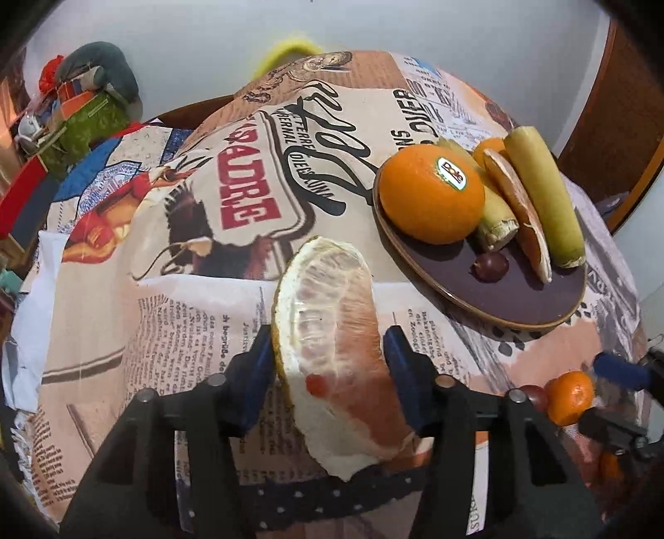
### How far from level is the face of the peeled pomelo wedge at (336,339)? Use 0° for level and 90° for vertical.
12°.

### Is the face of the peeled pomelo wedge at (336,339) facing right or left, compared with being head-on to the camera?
Right.

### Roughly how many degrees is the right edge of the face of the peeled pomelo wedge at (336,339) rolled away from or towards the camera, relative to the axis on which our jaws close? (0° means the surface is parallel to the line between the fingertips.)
Away from the camera by 16°.

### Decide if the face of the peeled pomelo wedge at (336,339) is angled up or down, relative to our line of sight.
Up.

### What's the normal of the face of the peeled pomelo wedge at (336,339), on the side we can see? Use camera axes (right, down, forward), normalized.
(0.29, -0.50, -0.81)

